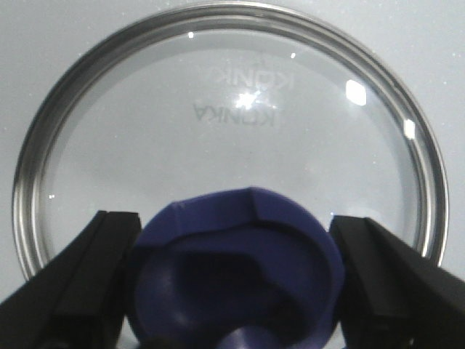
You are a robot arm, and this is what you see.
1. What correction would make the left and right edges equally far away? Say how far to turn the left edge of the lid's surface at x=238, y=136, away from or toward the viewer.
0°.
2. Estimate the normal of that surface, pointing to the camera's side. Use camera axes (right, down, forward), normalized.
[-0.02, 0.22, -0.98]
